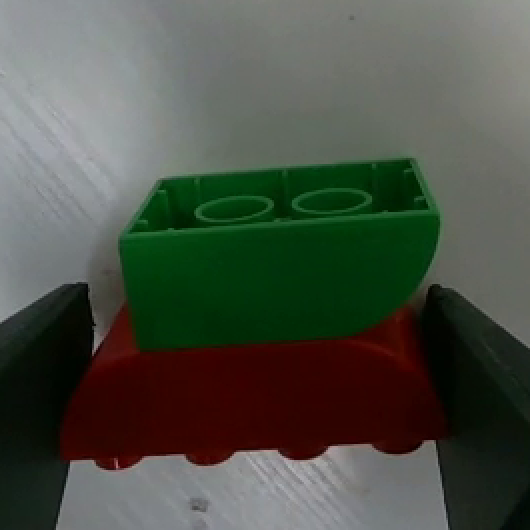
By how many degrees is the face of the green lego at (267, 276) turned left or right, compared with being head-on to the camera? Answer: Left by 3°
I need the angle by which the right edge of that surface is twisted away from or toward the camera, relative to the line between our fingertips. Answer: Toward the camera by 1°
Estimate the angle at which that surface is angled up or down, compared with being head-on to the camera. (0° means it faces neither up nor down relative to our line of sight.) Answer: Down by 22°
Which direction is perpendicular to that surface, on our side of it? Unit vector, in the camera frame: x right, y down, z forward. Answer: [-0.05, 0.37, -0.93]
